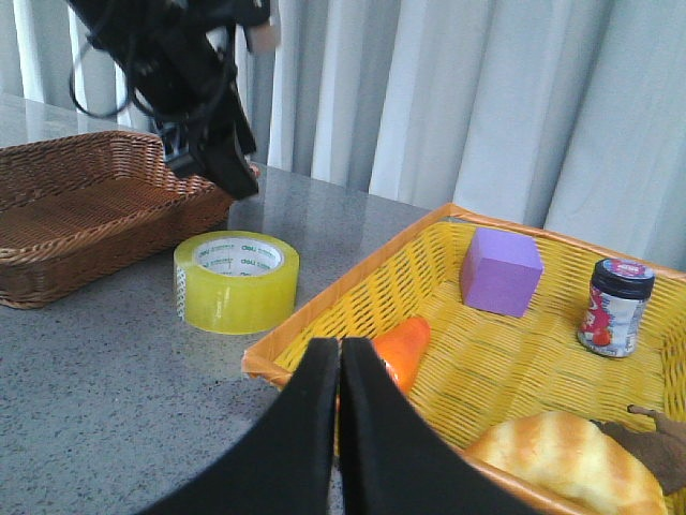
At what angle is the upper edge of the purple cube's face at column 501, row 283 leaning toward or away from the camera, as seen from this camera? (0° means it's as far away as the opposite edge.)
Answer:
toward the camera by 34°
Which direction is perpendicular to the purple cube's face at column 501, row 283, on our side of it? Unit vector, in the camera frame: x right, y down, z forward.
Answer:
x=-0.19, y=0.52, z=-0.83
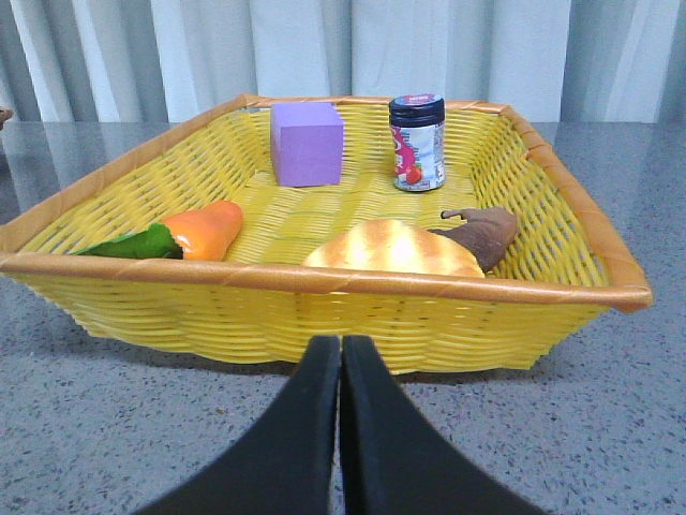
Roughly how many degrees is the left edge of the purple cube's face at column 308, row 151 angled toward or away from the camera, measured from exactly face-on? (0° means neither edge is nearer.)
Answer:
toward the camera by 9°
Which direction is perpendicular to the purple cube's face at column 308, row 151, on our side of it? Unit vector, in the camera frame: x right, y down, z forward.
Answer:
x=0.20, y=0.56, z=-0.80
